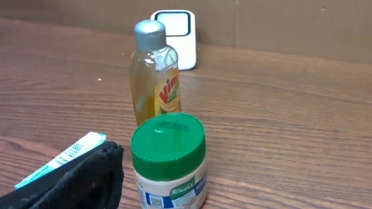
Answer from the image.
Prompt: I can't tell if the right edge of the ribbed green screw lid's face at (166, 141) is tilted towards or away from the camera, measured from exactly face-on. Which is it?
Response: towards

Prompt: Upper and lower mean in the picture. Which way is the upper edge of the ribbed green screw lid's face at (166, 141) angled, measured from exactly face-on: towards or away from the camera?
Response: away

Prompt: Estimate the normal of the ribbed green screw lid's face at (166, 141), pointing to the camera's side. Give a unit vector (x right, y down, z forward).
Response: x=-0.07, y=-0.81, z=-0.58

